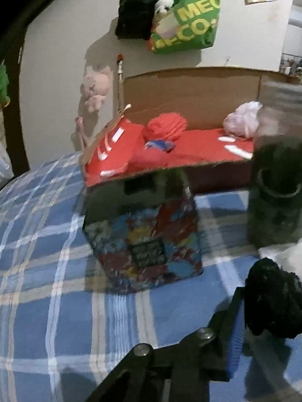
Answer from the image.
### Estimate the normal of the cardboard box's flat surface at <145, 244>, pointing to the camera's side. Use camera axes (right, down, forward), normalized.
(0.04, 0.51, -0.86)

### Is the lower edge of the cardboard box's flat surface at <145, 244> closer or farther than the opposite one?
Farther.

